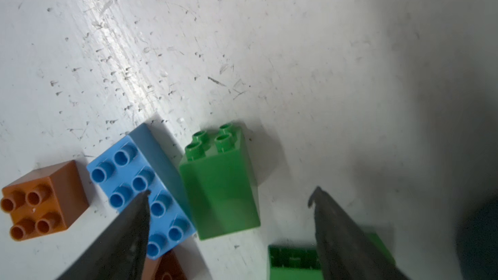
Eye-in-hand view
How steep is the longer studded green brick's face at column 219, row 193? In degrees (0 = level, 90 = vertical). 1°
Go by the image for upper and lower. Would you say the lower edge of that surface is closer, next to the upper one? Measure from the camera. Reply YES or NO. NO
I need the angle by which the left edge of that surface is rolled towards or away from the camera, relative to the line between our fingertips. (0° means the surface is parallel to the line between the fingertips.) 3° away
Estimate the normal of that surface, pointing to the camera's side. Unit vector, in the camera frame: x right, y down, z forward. x=0.03, y=0.37, z=-0.93
